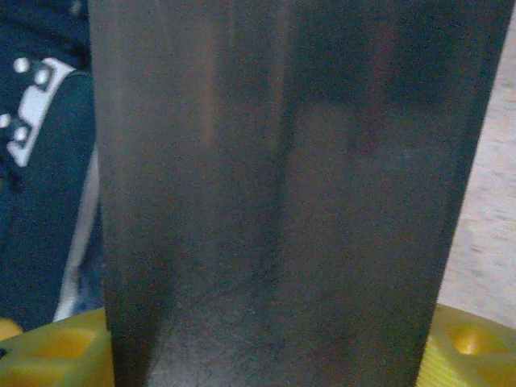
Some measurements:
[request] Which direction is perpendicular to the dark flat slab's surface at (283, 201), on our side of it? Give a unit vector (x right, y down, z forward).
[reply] (-0.02, 0.25, -0.97)
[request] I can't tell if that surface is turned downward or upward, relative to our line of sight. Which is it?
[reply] Downward
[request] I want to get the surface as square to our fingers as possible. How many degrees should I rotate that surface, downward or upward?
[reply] Turn it 11° downward
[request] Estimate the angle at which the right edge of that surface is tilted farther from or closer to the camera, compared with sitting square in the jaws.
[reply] 1° closer to the camera
